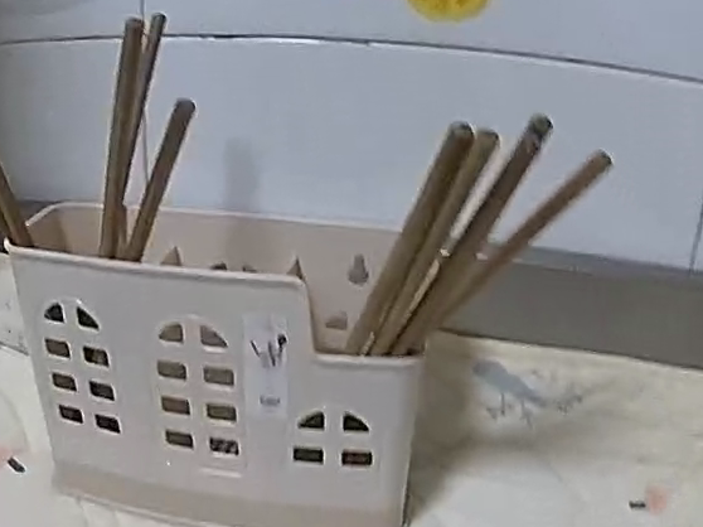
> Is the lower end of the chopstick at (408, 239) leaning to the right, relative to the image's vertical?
No.
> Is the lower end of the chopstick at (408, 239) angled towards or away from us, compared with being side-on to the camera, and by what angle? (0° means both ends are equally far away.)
49° away from us.
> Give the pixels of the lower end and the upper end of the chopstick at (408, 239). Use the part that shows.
(352, 354) and (464, 123)
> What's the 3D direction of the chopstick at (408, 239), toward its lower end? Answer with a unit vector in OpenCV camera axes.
x=-0.24, y=0.59, z=0.77
